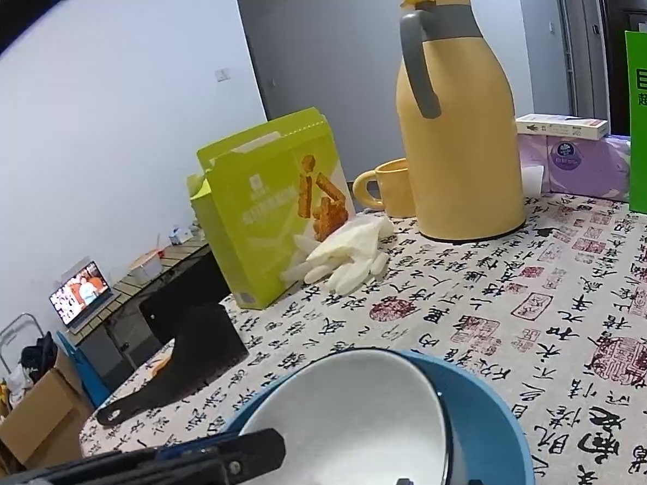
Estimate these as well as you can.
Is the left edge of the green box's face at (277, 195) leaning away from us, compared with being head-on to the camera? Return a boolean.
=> False
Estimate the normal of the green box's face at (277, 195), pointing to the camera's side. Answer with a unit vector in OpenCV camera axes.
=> [0.73, -0.06, -0.68]
